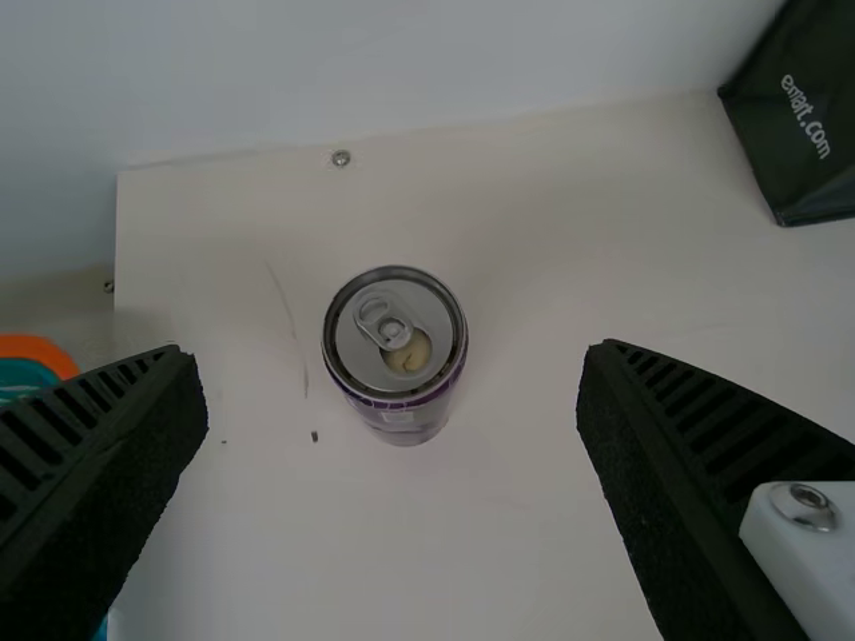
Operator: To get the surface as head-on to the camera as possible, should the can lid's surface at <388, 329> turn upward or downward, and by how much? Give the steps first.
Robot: Normal (right, down, forward): (0.04, -0.21, -0.98)
Result: turn it 11° downward
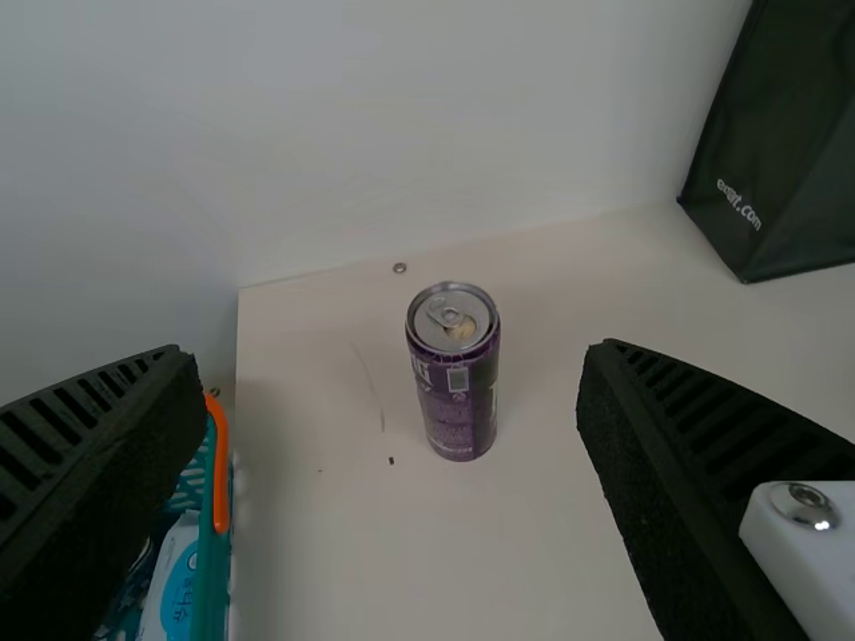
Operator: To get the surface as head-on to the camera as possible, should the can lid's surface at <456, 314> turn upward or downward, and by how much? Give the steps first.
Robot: Normal (right, down, forward): (-0.05, -0.54, -0.84)
Result: turn it 33° downward
